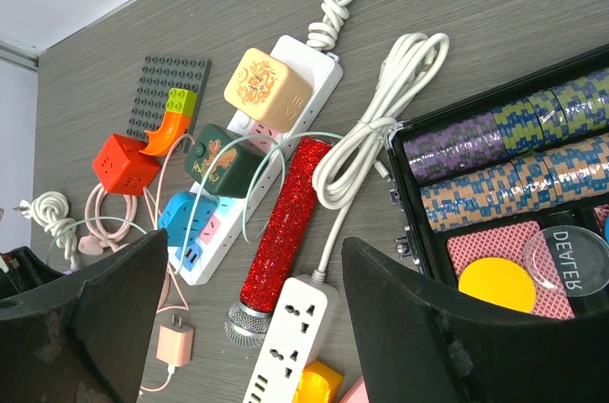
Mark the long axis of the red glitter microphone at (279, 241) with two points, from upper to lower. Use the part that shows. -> (316, 139) and (241, 346)
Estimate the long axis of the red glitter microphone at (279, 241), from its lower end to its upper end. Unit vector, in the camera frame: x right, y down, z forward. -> (0.34, -0.94, -0.04)
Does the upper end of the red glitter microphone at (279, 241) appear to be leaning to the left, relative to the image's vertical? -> no
